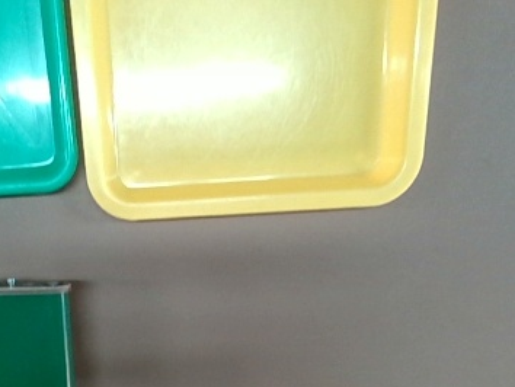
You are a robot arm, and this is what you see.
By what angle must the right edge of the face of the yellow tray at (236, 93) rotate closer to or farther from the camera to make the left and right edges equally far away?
Turn it closer to the camera by 7 degrees.
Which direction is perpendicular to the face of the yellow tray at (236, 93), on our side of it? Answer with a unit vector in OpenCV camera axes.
[0.16, 0.07, -0.98]
